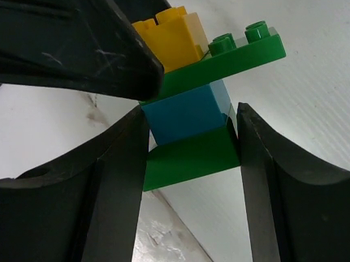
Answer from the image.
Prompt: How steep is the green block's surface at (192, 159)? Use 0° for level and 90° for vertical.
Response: 16°

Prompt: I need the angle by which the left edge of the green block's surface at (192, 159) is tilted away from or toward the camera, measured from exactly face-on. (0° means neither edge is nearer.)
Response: 8° away from the camera

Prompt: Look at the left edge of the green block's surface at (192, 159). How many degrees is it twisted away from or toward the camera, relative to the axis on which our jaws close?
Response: 5° away from the camera

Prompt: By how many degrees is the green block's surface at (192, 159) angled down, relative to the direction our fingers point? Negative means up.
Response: -39

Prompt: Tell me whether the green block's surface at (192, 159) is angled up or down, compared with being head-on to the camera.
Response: Down

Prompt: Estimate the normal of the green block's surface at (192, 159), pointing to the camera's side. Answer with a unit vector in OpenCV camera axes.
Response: x=-0.18, y=0.37, z=-0.91

